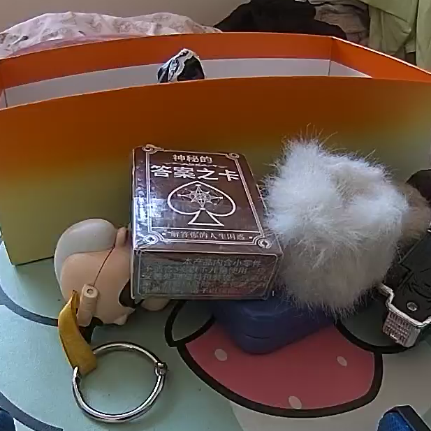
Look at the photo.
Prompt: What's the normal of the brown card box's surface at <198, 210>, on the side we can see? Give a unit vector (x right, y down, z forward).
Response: [0.09, -0.79, -0.60]

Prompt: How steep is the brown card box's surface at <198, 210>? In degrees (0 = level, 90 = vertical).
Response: 6°

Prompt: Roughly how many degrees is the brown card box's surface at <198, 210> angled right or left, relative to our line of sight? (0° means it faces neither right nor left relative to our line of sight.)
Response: right by 6°

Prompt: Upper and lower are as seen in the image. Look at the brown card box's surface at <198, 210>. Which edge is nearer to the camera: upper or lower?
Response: lower

